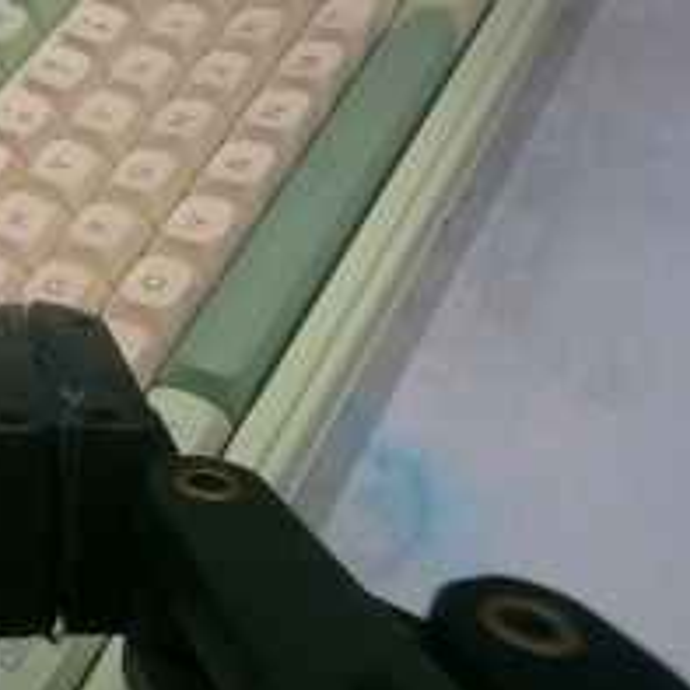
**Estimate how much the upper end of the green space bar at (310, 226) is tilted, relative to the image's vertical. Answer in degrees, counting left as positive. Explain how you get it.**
Ends: upper (451, 5); lower (197, 403)
Result: -33

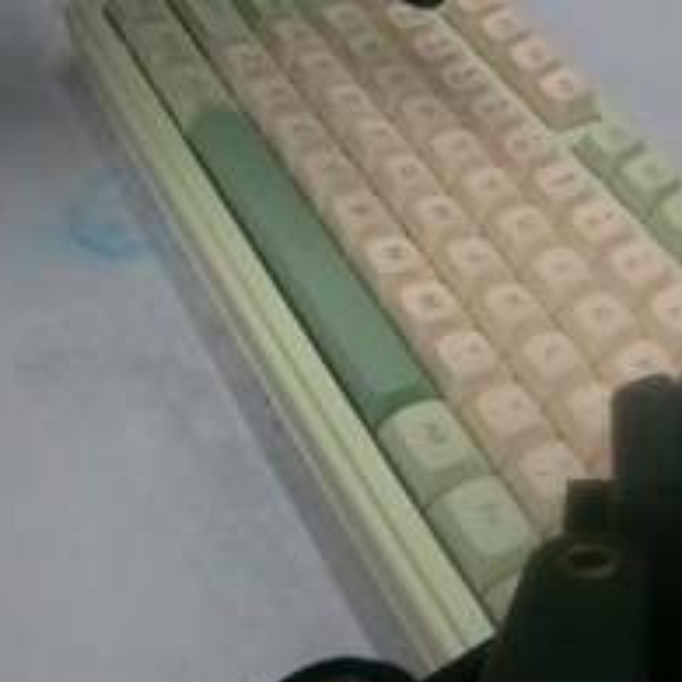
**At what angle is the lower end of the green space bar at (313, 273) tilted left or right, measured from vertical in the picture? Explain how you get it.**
Ends: lower (405, 413); upper (207, 112)
Result: 33 degrees right.

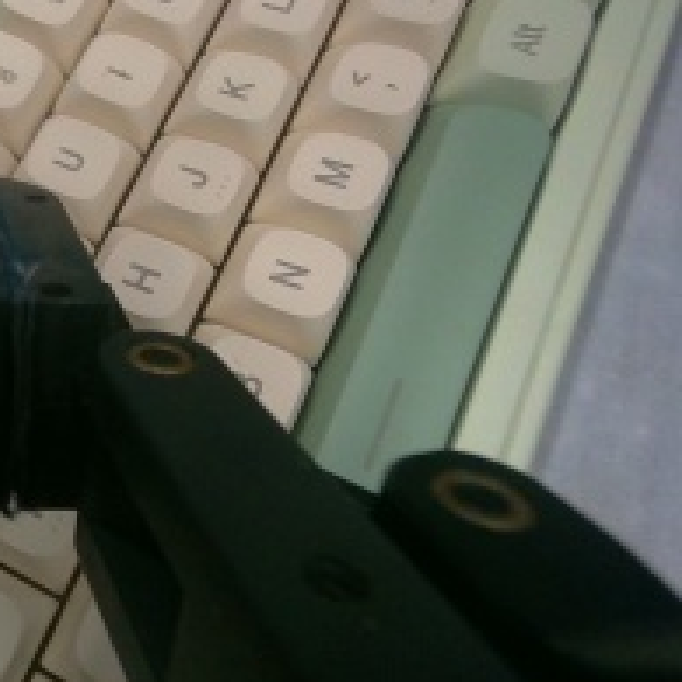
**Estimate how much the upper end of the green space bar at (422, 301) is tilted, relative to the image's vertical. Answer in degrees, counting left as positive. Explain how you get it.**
Ends: upper (496, 107); lower (353, 480)
Result: -21

